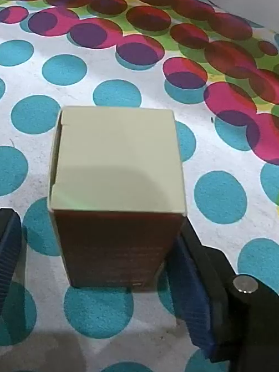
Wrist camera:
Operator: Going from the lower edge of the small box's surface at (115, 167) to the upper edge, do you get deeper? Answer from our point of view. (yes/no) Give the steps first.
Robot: Normal (right, down, forward): x=0.13, y=-0.43, z=-0.89
Result: yes
